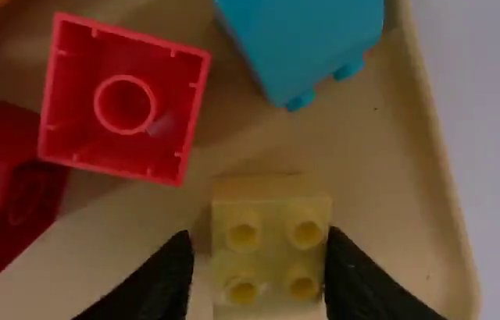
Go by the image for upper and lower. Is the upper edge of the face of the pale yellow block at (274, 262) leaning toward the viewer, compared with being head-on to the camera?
yes
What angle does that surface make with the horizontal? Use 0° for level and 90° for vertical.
2 degrees
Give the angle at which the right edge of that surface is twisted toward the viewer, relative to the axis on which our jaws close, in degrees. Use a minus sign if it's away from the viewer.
-4
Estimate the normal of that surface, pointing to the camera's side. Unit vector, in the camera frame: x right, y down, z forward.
x=0.05, y=0.26, z=-0.96
